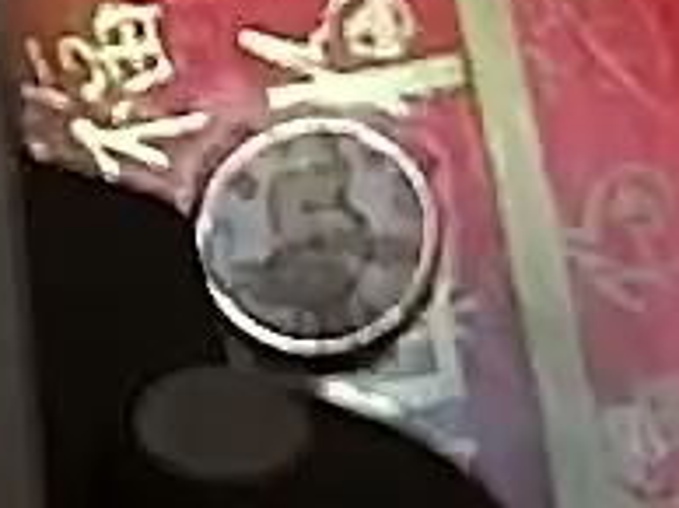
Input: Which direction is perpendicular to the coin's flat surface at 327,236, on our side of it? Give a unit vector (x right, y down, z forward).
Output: [0.10, -0.17, -0.98]
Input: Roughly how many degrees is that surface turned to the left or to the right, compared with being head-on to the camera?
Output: Right by 6°
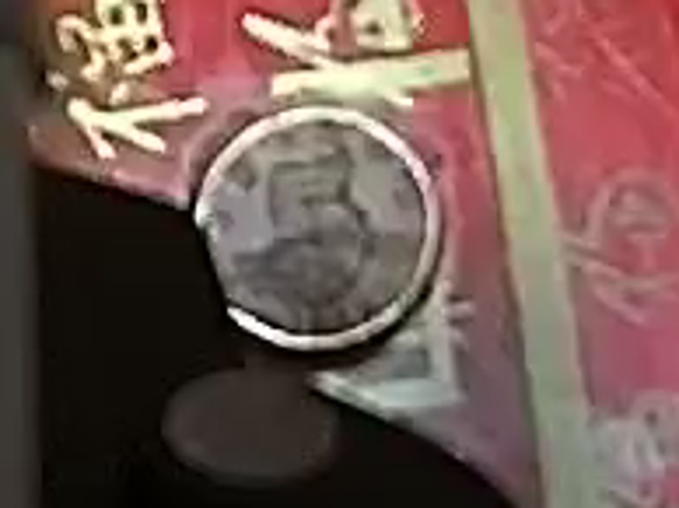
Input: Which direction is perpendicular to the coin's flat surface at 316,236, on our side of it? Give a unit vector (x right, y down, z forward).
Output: [0.04, -0.10, -0.99]
